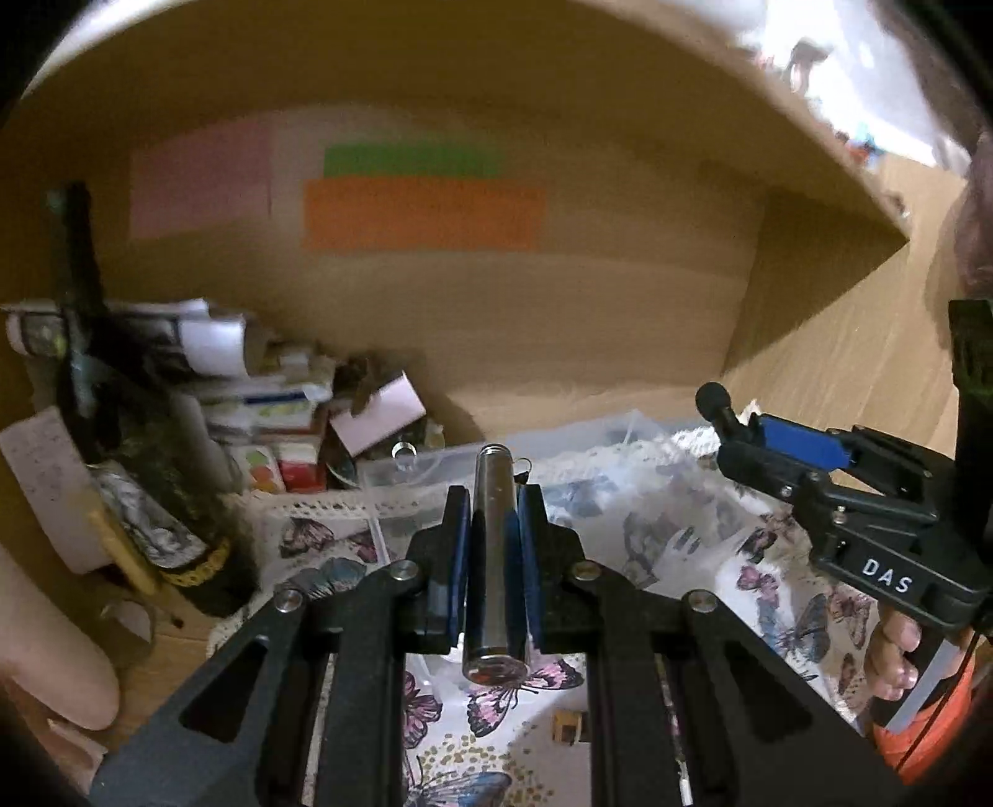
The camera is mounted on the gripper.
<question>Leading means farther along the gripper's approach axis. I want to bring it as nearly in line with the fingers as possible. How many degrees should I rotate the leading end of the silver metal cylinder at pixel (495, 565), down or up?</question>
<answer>turn it 8 degrees down</answer>
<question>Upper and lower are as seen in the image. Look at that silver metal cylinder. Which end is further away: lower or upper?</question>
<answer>upper</answer>
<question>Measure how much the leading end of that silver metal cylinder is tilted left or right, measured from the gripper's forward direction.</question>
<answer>1 degree right</answer>
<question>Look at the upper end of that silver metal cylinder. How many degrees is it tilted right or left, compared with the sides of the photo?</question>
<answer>0 degrees</answer>
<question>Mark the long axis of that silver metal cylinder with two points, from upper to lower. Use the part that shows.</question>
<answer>(496, 444) and (495, 685)</answer>
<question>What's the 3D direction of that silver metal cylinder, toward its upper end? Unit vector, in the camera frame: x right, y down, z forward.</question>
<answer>[0.00, -0.41, 0.91]</answer>
